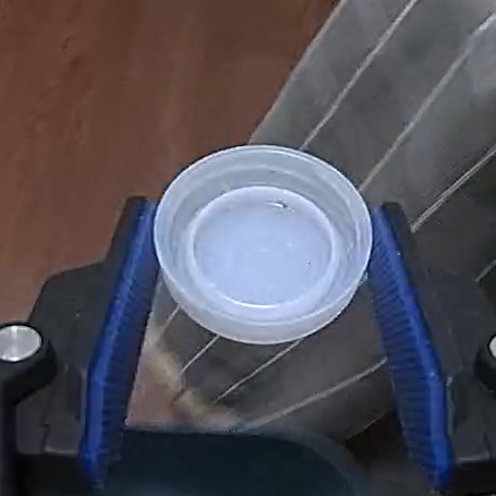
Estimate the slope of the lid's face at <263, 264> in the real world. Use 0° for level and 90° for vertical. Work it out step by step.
Normal (right, down, forward): (0.10, -0.54, -0.84)
Up: (0.01, -0.52, -0.85)
Result: 5°.
